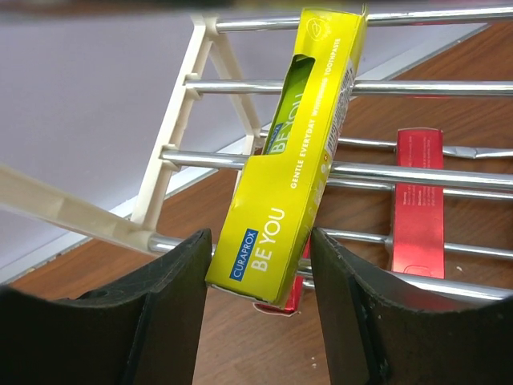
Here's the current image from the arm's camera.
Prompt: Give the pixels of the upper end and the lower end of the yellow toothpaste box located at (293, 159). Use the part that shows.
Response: (347, 3) and (245, 297)

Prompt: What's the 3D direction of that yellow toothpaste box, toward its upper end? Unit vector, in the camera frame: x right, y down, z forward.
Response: (0.34, -0.90, 0.27)

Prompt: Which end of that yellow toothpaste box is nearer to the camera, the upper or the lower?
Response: Lower.

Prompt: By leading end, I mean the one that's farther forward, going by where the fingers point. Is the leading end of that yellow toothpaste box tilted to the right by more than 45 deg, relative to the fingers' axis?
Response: No.

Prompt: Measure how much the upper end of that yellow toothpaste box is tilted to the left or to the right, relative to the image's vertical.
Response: Right by 19 deg.

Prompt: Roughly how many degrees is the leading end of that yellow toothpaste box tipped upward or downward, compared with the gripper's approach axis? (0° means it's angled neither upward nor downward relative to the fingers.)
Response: Up by 24 deg.

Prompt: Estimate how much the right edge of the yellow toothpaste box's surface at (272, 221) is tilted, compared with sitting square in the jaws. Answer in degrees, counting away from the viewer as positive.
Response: -11

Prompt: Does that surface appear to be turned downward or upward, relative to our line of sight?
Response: Up.

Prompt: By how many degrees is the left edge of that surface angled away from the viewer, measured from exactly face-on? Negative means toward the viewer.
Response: 10

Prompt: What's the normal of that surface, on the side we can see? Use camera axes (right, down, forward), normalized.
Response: (-0.21, -0.38, -0.90)

